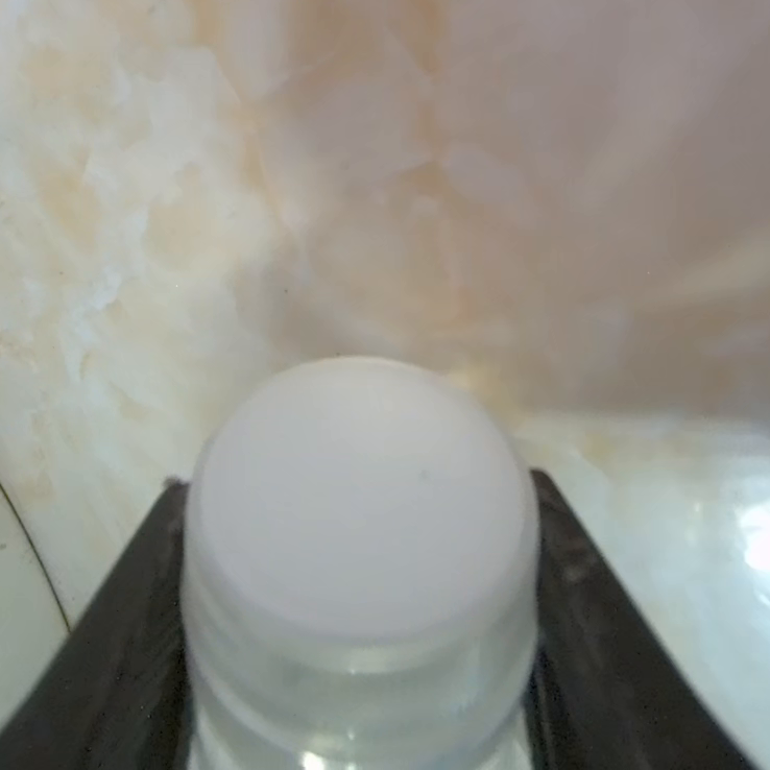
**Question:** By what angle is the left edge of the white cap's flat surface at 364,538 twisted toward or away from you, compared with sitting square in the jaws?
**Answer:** 1° toward me

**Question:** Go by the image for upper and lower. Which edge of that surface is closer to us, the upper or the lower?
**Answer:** the lower edge

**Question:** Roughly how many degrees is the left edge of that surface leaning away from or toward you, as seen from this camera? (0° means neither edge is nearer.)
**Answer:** 2° toward me

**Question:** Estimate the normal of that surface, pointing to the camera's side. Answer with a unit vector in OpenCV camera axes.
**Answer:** (0.04, -0.63, -0.77)

